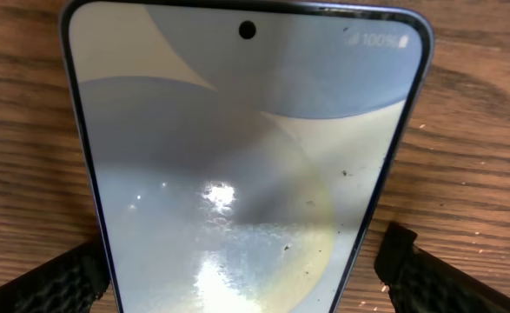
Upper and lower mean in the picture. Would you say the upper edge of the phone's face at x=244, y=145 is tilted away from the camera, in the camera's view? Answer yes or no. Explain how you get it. Normal (right, down, forward): (0.08, 0.51, -0.86)
Result: No.
